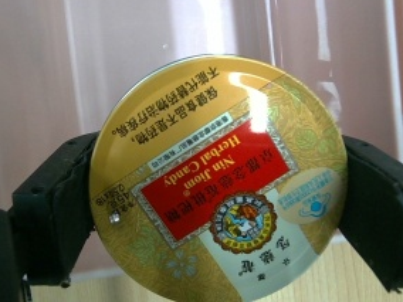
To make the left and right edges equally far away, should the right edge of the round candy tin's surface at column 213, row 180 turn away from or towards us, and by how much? turn it towards us by 8°
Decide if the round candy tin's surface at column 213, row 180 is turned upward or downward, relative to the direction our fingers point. up
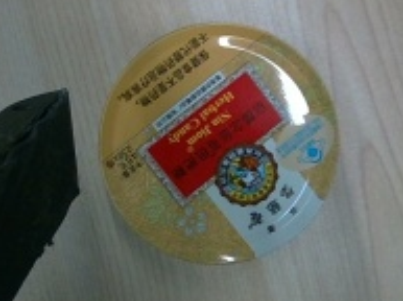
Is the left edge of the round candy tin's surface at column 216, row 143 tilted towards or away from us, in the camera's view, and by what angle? towards by 4°
